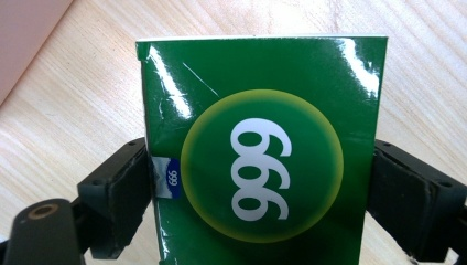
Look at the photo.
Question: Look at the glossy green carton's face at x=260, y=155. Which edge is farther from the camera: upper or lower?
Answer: lower

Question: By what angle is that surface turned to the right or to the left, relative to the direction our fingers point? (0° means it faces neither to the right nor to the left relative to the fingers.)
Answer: left by 4°

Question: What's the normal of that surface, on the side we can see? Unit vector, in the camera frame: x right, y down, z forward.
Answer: x=-0.06, y=0.23, z=-0.97

